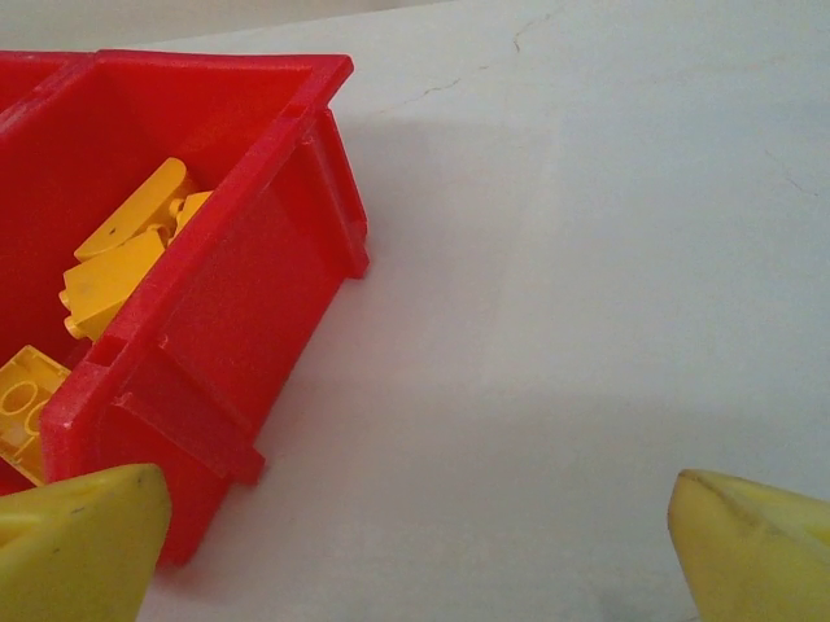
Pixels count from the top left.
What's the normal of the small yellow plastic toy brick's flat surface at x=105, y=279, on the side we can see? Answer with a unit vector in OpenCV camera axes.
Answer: x=-0.16, y=-0.61, z=-0.78
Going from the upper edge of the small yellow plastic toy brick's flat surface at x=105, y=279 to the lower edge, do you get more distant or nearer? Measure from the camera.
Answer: Nearer.
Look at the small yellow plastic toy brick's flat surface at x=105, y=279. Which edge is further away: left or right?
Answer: Left.
